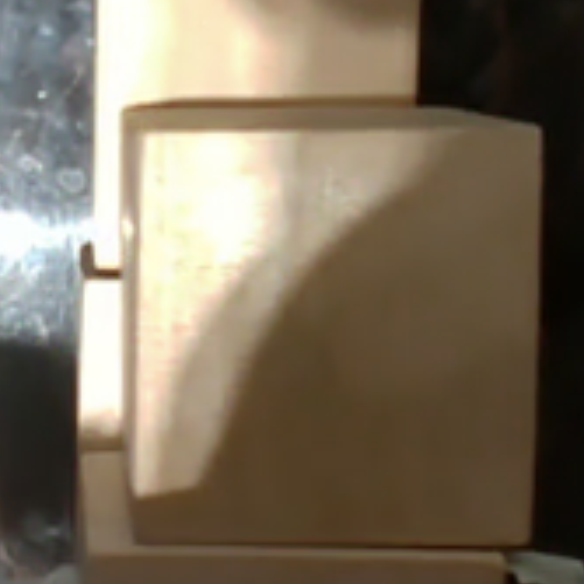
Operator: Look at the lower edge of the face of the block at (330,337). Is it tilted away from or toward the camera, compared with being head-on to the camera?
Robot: away from the camera
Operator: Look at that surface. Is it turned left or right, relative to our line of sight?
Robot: right
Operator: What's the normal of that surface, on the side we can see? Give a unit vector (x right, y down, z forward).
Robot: [0.13, 0.14, -0.98]
